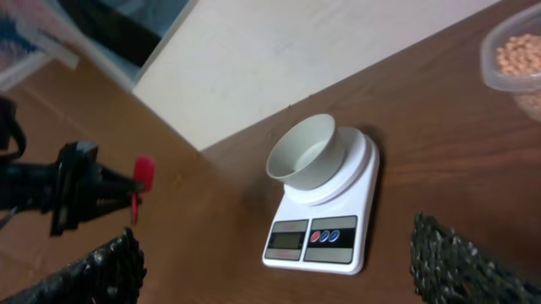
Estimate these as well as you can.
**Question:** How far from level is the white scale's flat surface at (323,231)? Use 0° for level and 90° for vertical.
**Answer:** 7°

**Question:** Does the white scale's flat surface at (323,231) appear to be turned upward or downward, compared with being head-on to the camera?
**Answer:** up

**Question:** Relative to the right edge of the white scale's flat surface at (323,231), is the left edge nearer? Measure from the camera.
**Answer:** nope

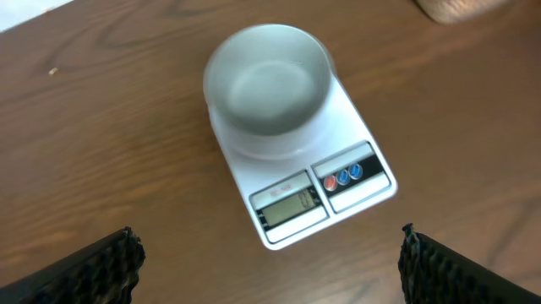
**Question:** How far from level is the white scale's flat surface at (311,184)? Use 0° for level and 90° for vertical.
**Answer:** 7°

